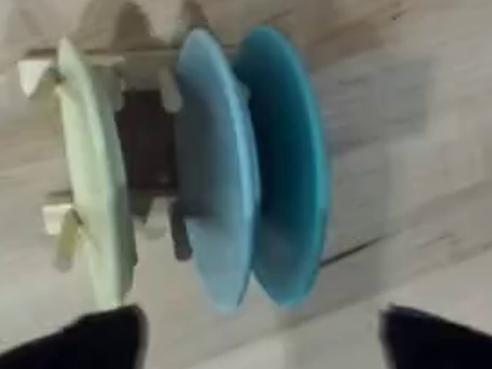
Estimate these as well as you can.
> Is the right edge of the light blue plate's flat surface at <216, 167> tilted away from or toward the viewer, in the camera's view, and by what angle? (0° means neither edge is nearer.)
74° toward
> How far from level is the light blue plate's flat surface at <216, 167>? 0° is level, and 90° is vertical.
80°
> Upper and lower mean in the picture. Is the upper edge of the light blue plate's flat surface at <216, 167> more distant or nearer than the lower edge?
nearer
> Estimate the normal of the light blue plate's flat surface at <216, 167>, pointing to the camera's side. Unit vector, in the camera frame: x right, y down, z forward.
x=-0.94, y=0.11, z=-0.31
